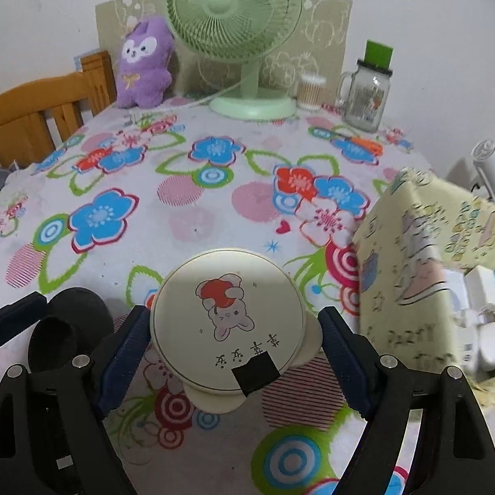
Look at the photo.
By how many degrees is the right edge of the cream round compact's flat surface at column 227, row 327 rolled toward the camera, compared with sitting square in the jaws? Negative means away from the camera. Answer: 1
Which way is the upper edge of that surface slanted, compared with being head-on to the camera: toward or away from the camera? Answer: away
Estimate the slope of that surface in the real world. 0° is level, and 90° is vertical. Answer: 6 deg
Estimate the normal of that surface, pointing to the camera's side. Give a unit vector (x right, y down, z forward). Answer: x=0.02, y=-0.54, z=-0.84
